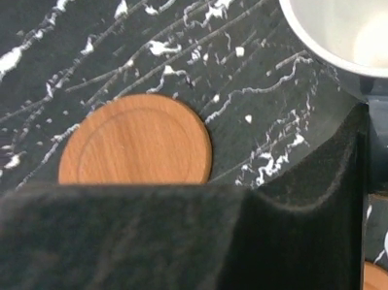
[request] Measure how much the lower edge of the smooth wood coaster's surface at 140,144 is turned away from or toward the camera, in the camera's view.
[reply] 5 degrees toward the camera
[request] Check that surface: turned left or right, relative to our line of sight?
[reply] left
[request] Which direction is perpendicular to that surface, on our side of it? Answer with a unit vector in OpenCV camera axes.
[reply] (-0.38, -0.07, -0.92)
